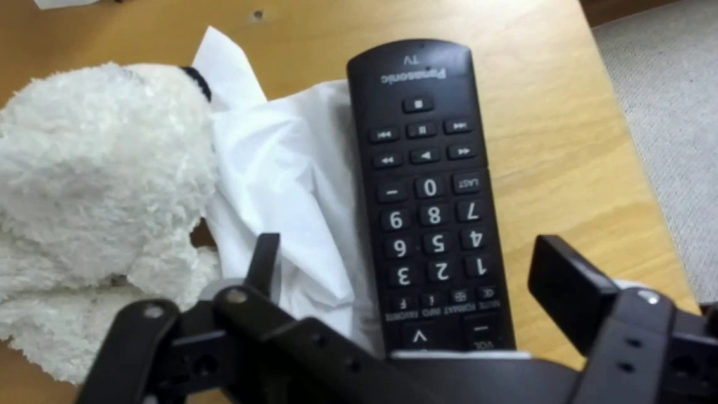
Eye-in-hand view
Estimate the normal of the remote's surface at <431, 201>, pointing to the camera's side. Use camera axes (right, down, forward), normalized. [0.09, -0.08, -0.99]
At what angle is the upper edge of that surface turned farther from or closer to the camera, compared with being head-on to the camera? Farther by 5 deg.
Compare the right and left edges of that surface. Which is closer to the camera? Left.
